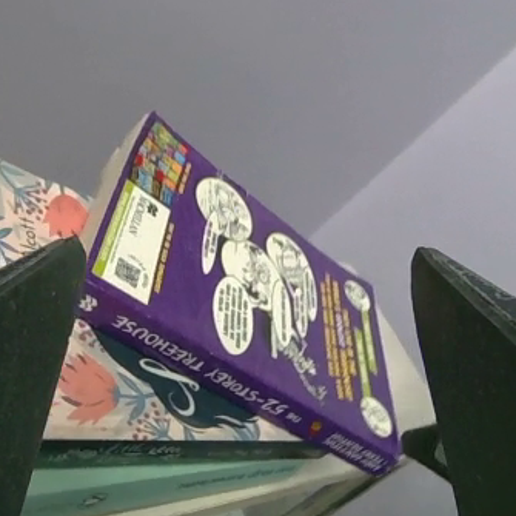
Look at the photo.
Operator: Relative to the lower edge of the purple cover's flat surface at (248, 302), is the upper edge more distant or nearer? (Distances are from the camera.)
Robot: More distant.
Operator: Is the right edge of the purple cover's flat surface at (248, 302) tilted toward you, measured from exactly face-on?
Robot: No.
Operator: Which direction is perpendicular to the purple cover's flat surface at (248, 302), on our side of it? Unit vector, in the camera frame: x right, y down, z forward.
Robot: (0.67, -0.54, -0.51)
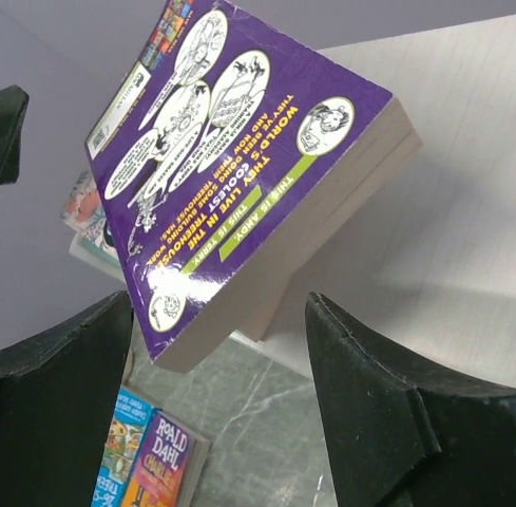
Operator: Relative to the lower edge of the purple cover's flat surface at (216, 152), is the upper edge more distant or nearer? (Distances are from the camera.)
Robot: More distant.
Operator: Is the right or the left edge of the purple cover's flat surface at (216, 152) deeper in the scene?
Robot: Left.
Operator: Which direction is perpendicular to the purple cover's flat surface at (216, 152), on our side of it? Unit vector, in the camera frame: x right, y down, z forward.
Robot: (-0.62, -0.30, -0.73)
